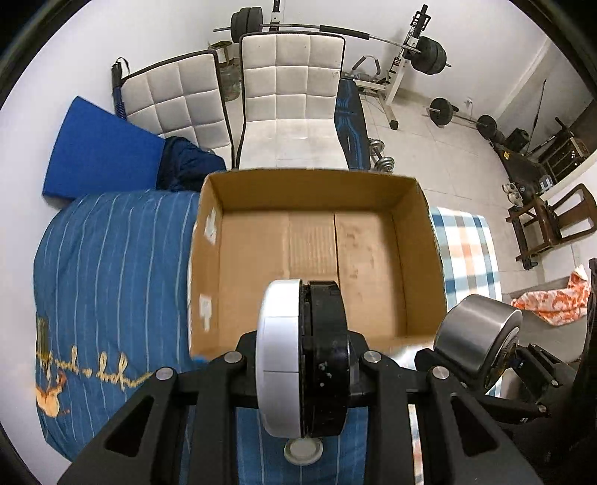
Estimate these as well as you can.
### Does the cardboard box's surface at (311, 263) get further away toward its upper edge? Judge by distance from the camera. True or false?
true

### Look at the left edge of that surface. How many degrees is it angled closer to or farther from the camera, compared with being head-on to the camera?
8° closer

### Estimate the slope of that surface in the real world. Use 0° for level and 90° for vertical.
1°

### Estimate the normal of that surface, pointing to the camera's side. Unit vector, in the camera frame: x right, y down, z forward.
x=0.07, y=-0.34, z=-0.94

